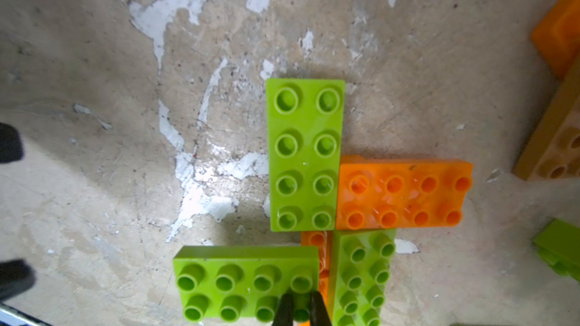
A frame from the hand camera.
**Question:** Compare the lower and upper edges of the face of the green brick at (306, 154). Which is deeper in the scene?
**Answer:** Lower.

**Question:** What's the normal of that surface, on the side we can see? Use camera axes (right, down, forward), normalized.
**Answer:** (0.05, 0.21, -0.98)

